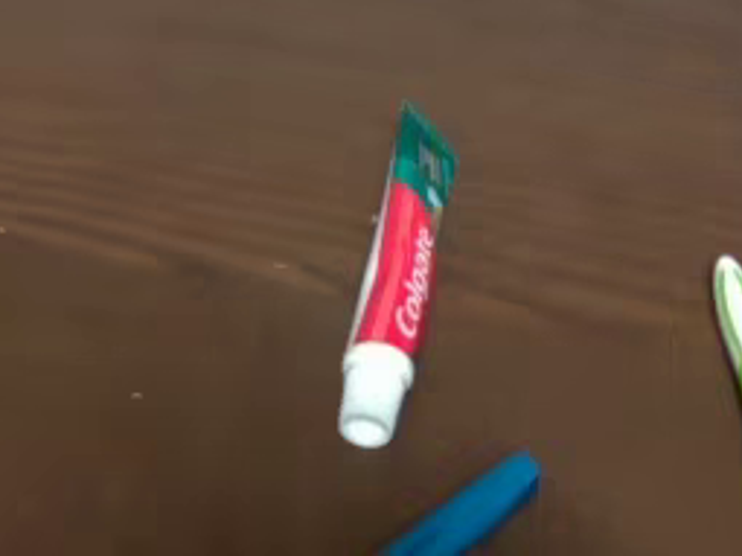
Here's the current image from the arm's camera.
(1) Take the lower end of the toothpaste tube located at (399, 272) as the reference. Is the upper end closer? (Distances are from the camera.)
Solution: no
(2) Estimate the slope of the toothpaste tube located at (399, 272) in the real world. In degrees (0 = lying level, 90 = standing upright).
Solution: 0°
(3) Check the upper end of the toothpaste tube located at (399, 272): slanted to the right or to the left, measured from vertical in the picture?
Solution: right
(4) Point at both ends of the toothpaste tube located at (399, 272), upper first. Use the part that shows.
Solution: (434, 110) and (360, 446)
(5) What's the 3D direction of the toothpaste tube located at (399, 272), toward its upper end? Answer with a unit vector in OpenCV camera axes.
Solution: x=0.18, y=-0.70, z=0.69
